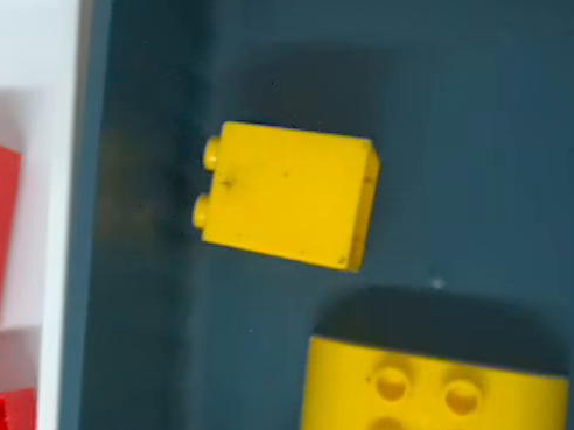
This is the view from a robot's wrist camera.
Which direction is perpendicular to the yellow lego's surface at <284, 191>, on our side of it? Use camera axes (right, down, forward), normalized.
[-0.19, -0.07, -0.98]
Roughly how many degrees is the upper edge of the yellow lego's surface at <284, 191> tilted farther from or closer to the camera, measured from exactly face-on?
farther by 5 degrees
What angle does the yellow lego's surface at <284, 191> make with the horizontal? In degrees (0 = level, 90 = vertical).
1 degree
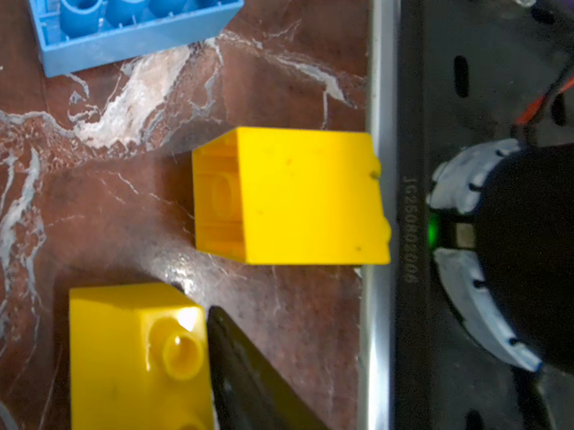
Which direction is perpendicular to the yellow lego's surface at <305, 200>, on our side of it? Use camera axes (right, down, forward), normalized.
[0.58, -0.04, -0.81]
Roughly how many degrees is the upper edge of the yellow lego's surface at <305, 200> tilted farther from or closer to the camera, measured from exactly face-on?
farther by 5 degrees
